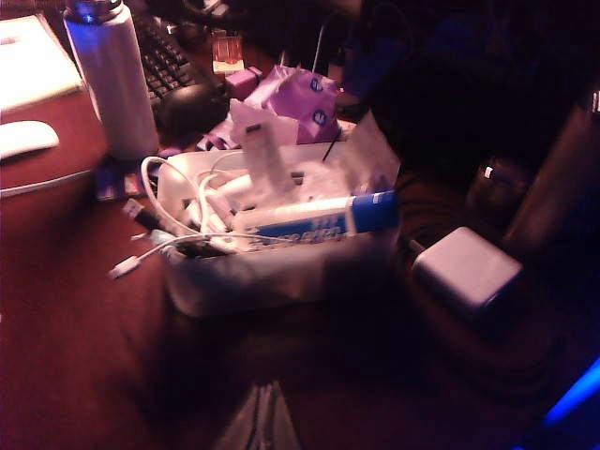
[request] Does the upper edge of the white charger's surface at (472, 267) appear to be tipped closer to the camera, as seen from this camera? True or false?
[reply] False
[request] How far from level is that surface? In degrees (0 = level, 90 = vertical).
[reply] 2°
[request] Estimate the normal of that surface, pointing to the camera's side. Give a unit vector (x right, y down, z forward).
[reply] x=0.02, y=-0.70, z=-0.71
